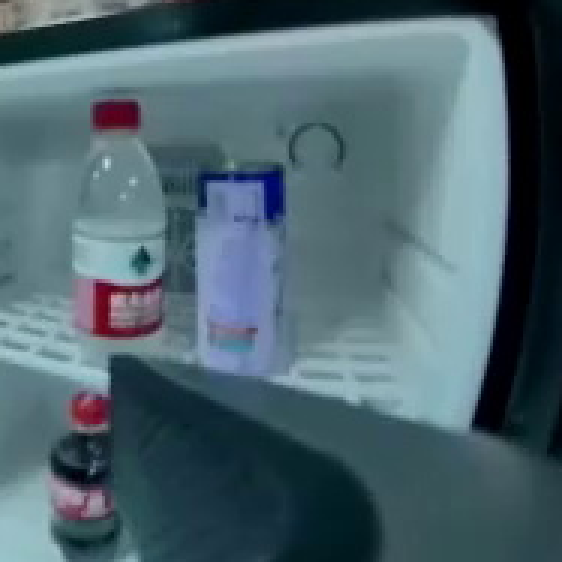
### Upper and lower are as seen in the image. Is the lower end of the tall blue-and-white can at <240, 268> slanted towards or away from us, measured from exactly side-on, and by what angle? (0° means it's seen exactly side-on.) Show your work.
Ends: lower <235, 373>; upper <239, 166>
Axis, upper to lower (right, down, forward): [-0.04, 0.96, 0.27]
Result: Away from us by 15°

